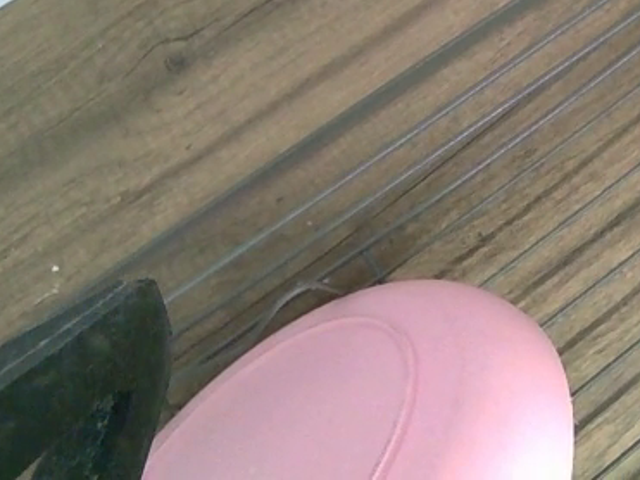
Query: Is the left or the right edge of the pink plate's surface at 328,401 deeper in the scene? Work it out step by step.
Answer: Normal (right, down, forward): [-0.57, -0.75, -0.33]
Result: The left edge
